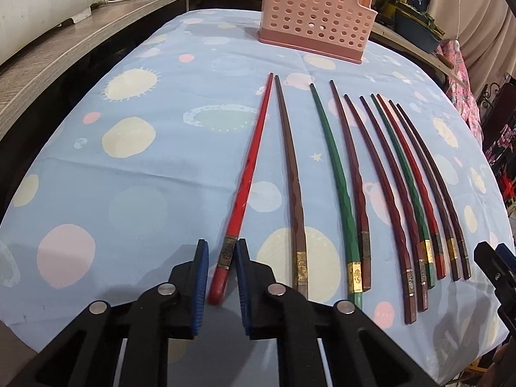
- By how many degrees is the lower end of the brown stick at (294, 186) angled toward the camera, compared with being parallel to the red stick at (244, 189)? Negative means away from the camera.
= -2
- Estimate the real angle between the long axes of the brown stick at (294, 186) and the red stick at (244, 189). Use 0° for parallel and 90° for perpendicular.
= 10 degrees
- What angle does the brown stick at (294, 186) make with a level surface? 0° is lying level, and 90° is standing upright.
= 1 degree
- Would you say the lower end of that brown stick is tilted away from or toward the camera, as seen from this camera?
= toward
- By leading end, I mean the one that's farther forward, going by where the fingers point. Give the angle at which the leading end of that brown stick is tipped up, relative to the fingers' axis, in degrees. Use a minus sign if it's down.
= 41
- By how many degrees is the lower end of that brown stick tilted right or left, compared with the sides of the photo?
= 6 degrees right
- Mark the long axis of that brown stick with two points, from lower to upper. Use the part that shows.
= (300, 299) and (276, 75)
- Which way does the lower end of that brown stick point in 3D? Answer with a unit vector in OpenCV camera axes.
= [0.00, 0.84, -0.54]
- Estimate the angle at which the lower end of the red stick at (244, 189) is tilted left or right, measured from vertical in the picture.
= 14 degrees left
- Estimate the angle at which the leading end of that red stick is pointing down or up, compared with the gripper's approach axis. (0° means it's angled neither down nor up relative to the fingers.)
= 42 degrees up
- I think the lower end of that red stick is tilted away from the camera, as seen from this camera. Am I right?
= no
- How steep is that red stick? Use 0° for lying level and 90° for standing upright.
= 0 degrees
